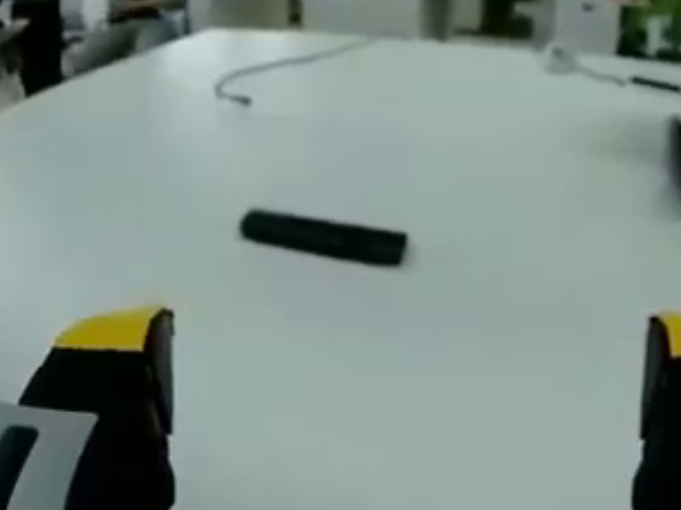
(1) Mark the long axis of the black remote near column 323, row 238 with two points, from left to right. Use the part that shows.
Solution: column 242, row 221 and column 405, row 251
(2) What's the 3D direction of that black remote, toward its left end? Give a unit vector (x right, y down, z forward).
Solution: x=-0.94, y=-0.17, z=0.30
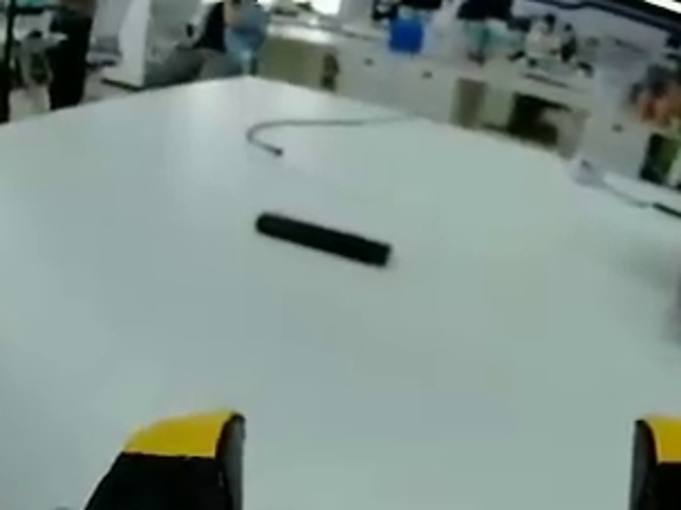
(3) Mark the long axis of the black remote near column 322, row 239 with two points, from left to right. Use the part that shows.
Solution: column 256, row 219 and column 389, row 257
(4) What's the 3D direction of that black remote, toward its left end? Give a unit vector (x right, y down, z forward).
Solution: x=-0.94, y=-0.26, z=0.23
